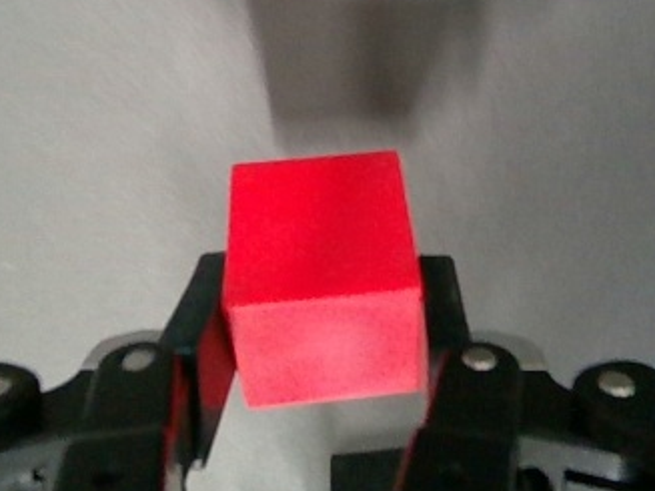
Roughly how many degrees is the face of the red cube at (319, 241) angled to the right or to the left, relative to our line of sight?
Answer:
5 degrees left
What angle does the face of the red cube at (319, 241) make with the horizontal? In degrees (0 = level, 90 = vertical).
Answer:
82 degrees
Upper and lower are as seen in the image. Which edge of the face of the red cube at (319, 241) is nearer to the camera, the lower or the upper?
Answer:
lower
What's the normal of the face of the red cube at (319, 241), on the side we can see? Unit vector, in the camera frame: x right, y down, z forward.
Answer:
x=-0.06, y=-0.59, z=-0.81
